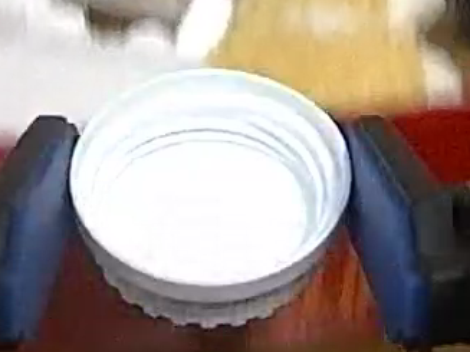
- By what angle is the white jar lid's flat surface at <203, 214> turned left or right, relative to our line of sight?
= 1° right
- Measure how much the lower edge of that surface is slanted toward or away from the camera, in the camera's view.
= 33° toward
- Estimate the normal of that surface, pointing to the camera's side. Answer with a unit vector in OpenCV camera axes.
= x=0.04, y=-0.57, z=-0.82
